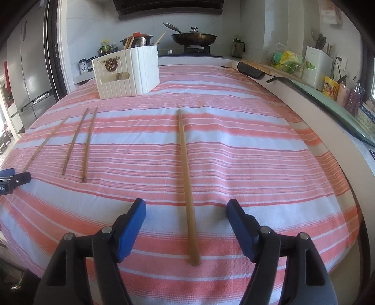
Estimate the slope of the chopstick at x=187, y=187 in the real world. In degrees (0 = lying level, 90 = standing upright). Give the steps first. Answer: Ends: upper x=179, y=109; lower x=196, y=265
Axis, lower to upper (right, down, forward): x=-0.09, y=-0.65, z=0.75
Up: x=0.00, y=-0.74, z=-0.67
Result: 1°
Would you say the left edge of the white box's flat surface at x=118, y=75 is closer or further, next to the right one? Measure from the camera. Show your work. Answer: Normal (right, down, forward): x=-0.18, y=0.67, z=-0.72
Result: Further
